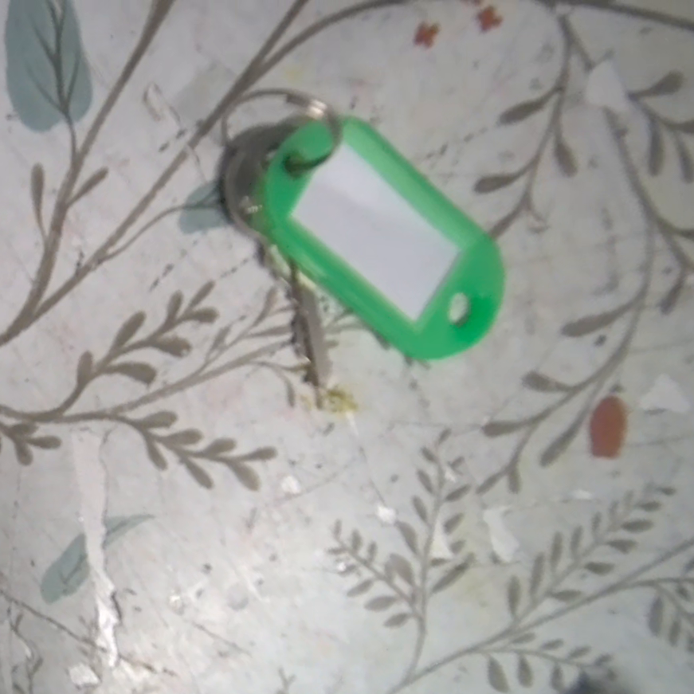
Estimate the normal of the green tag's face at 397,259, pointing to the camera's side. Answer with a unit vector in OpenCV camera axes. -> (0.63, -0.07, -0.77)
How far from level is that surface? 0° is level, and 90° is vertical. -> 3°
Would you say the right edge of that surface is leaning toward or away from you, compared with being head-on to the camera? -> away
